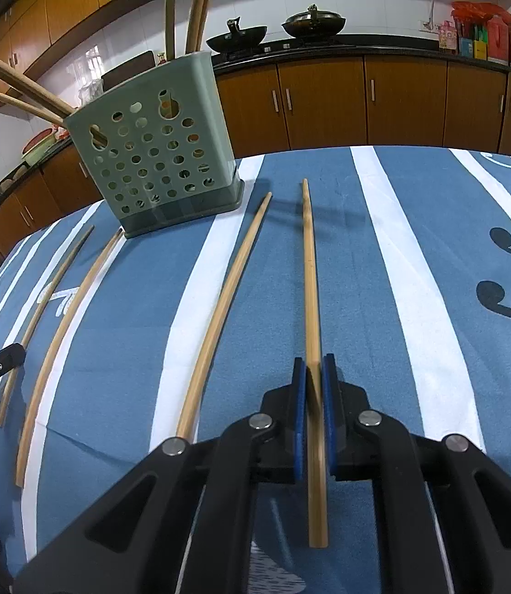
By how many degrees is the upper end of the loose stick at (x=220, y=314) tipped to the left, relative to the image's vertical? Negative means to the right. -20
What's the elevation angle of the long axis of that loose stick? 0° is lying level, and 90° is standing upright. 1°
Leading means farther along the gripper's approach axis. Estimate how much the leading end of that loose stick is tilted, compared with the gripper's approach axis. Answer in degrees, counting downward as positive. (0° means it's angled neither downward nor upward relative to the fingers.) -36
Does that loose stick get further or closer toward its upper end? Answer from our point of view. further
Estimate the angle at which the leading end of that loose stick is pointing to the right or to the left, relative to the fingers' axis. 8° right
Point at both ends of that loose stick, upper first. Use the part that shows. (x=270, y=192) and (x=182, y=438)
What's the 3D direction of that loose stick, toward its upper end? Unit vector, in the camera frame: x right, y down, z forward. [0.24, -0.77, 0.59]
